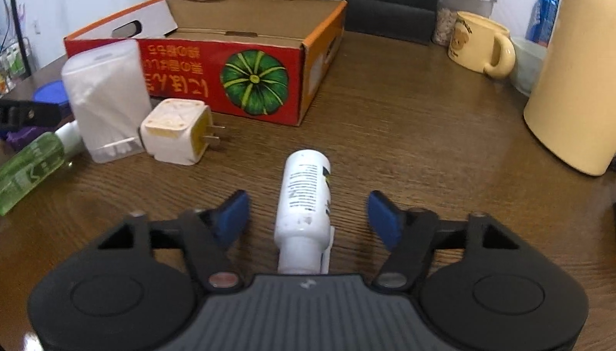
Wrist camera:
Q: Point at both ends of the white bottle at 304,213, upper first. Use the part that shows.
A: 307,149 and 300,275
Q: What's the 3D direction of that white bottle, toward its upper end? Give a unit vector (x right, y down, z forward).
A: (0.03, -0.58, 0.82)
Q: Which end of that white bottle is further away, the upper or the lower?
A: upper
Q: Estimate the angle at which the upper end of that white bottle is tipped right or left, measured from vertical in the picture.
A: right by 3 deg
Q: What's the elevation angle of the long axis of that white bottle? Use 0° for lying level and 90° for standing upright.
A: 10 deg
